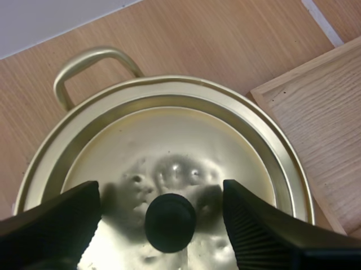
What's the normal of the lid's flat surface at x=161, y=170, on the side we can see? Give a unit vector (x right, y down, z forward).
x=0.04, y=-0.24, z=-0.97

